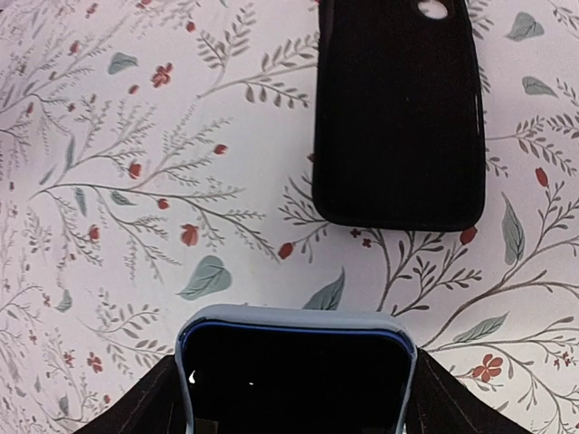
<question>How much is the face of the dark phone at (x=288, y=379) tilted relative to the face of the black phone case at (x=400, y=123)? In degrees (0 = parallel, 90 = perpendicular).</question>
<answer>12 deg.</answer>
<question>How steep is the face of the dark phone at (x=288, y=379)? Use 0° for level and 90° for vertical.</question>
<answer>11 deg.</answer>
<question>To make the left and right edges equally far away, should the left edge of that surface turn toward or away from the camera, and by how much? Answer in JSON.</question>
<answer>{"turn": "toward", "degrees": 5}</answer>
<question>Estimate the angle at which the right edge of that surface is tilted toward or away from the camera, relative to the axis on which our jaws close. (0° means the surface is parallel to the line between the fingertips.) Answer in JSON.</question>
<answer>{"direction": "toward", "degrees": 3}</answer>
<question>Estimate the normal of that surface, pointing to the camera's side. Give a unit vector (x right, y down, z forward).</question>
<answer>x=-0.07, y=0.03, z=-1.00</answer>
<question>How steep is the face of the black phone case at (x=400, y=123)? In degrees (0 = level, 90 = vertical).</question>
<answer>1 deg.</answer>
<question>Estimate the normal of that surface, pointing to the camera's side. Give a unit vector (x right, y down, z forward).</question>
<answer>x=-0.25, y=-0.05, z=-0.97</answer>
